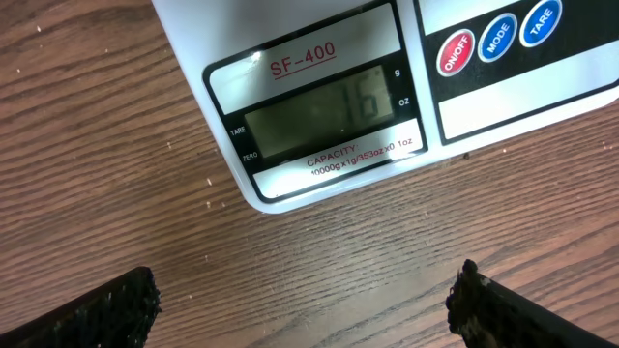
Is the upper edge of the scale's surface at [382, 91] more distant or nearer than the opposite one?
Nearer
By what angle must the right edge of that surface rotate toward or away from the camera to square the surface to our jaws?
Turn it 2° toward the camera
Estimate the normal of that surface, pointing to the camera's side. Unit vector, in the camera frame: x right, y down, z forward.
[0.03, 0.39, -0.92]
